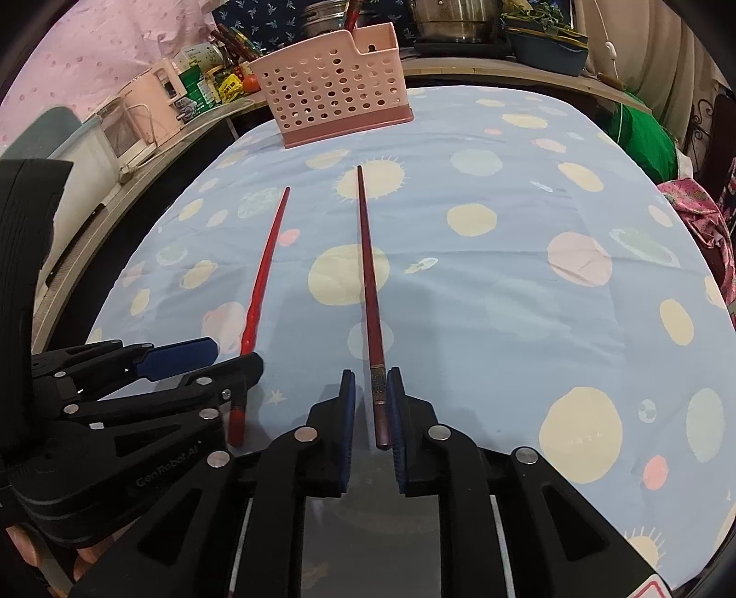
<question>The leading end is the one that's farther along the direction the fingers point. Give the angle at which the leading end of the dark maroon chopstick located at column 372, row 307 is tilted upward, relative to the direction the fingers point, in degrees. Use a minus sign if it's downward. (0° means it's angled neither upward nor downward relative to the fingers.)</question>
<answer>41</answer>
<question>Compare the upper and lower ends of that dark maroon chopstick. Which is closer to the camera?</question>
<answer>Lower.</answer>
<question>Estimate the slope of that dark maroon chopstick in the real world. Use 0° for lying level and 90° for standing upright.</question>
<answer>1 degree.</answer>
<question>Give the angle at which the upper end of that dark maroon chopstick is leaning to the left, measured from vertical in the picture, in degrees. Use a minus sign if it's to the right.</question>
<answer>5</answer>
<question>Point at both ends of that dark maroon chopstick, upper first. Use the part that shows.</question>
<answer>column 359, row 165 and column 384, row 450</answer>
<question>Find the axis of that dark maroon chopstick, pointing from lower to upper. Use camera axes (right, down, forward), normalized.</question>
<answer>[-0.06, -0.80, 0.59]</answer>
